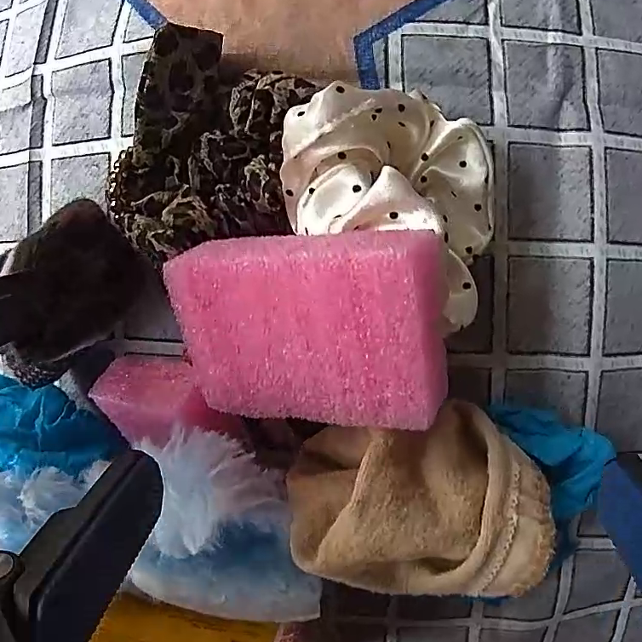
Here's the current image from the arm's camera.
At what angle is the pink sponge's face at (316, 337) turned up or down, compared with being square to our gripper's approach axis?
4° down
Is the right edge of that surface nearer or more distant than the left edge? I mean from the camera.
nearer
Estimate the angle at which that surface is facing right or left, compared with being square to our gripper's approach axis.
16° left
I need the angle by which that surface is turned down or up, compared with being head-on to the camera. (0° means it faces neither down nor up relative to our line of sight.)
24° down
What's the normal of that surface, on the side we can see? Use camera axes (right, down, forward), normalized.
x=-0.37, y=0.34, z=-0.86
